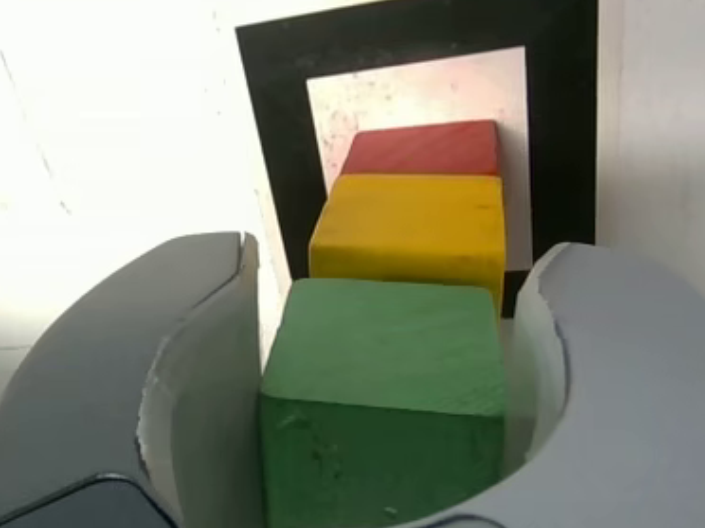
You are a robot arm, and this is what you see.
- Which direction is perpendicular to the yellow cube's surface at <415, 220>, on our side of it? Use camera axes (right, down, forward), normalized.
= x=-0.05, y=-0.85, z=-0.52
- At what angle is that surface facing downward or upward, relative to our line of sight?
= 62 degrees upward
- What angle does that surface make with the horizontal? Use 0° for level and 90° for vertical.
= 88 degrees
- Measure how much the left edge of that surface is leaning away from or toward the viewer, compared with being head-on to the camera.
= 1 degree away from the viewer
